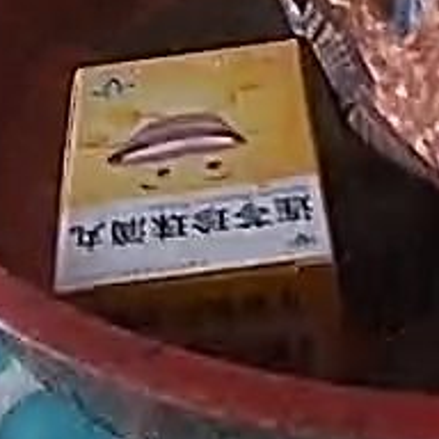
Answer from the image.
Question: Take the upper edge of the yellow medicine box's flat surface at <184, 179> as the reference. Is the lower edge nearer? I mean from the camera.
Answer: Yes

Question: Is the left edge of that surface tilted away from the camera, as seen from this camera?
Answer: Yes

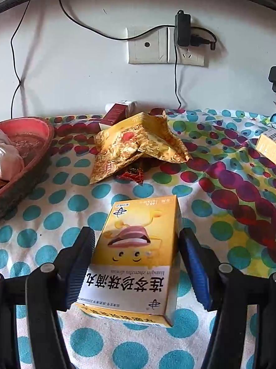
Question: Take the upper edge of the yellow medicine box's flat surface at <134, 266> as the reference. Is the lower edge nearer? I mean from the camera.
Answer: Yes

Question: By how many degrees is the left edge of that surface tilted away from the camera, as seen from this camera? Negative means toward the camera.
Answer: 18

